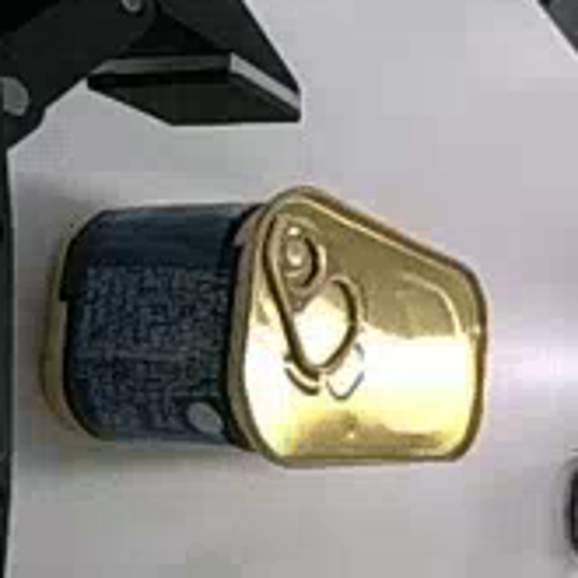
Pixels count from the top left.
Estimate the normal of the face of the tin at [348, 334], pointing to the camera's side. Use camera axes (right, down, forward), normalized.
x=0.76, y=-0.03, z=-0.65
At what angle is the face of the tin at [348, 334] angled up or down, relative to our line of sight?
0°
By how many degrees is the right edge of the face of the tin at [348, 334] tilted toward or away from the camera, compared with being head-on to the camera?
53° away
